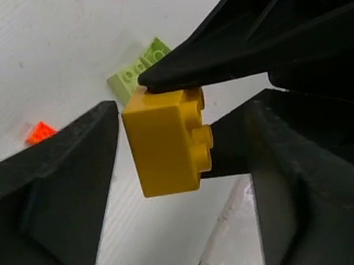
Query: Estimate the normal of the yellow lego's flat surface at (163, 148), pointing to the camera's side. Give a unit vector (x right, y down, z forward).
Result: [-0.12, 0.46, -0.88]
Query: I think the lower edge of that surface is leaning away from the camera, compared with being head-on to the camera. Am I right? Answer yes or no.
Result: yes
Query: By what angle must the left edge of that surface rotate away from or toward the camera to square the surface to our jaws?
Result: turn it toward the camera by 5°
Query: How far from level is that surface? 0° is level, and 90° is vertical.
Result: 58°
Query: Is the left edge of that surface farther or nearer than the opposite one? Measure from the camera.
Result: farther
